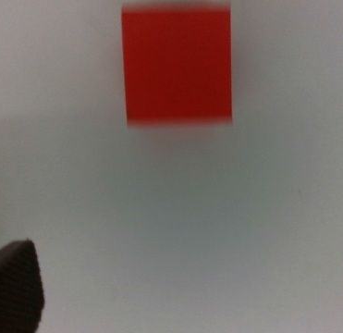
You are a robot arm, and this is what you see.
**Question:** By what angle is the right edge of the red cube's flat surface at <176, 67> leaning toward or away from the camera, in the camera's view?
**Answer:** 1° away

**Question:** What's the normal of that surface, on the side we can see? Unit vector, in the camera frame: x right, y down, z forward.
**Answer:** (0.00, 0.11, -0.99)

